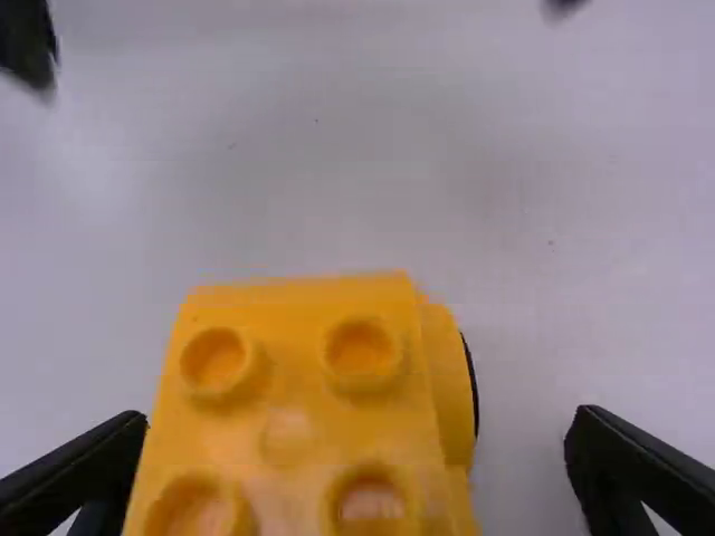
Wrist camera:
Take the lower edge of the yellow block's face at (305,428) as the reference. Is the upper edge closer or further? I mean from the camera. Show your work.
Normal (right, down, forward): x=-0.03, y=-0.54, z=-0.84
Result: Further.
